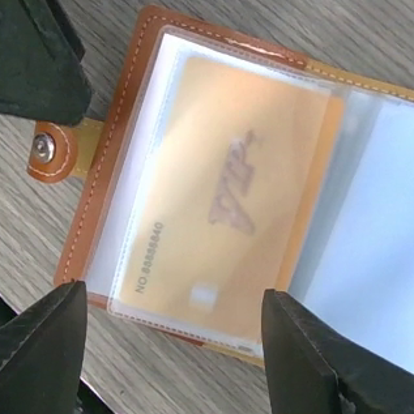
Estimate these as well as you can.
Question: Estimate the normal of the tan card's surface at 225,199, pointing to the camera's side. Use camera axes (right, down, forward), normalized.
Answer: [-0.06, 0.03, -1.00]

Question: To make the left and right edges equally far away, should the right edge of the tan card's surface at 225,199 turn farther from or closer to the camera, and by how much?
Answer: Turn it farther from the camera by 2 degrees.

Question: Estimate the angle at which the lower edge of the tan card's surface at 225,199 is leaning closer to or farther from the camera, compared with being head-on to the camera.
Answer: Farther from the camera by 1 degree.

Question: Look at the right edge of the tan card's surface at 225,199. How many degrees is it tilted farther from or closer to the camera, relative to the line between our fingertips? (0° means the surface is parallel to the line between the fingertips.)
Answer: Closer to the camera by 6 degrees.

